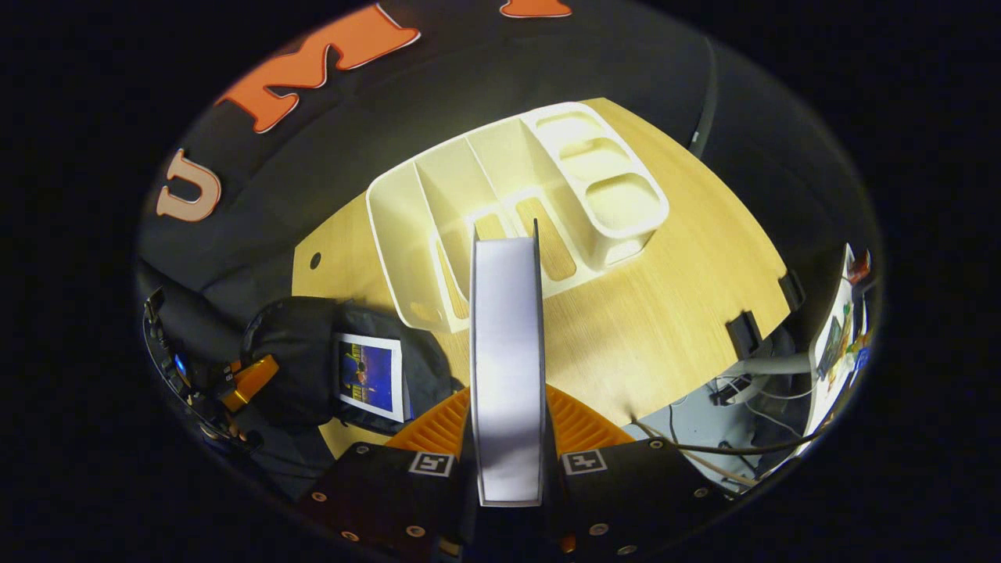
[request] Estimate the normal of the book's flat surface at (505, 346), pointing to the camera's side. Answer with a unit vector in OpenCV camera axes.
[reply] (-0.14, -0.29, -0.95)
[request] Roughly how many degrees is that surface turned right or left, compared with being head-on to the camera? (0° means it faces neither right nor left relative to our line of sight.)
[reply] Left by 7 deg.
